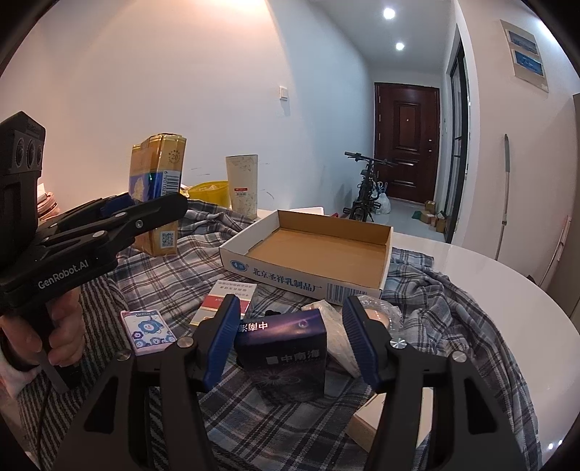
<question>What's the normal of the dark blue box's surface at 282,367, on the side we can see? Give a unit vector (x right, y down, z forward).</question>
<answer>[0.11, 0.44, -0.89]</answer>
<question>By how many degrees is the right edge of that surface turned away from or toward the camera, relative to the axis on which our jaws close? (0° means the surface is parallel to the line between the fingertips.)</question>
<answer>6 degrees away.</answer>
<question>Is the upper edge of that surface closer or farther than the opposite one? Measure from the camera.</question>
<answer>Closer.</answer>
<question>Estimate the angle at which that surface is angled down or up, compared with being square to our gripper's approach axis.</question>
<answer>13 degrees down.</answer>
